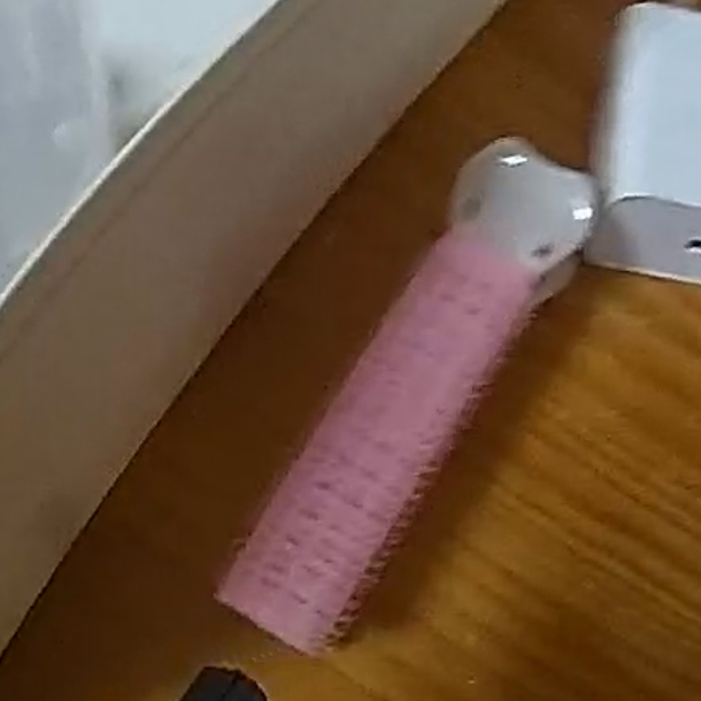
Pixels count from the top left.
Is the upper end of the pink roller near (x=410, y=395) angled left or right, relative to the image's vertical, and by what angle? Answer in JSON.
{"direction": "right", "degrees": 32}
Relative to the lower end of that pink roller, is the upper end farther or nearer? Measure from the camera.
Farther
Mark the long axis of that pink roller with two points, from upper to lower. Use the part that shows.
(x=563, y=161) and (x=266, y=633)
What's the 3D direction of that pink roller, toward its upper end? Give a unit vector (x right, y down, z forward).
x=0.53, y=-0.80, z=0.29
